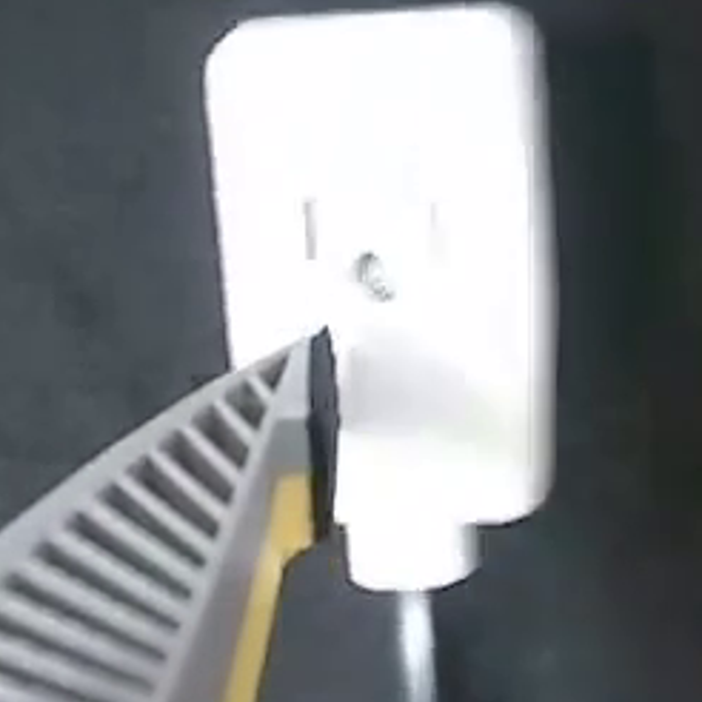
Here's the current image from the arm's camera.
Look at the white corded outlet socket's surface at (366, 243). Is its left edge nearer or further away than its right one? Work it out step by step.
Normal (right, down, forward): (-0.22, 0.11, -0.97)
Result: Further away
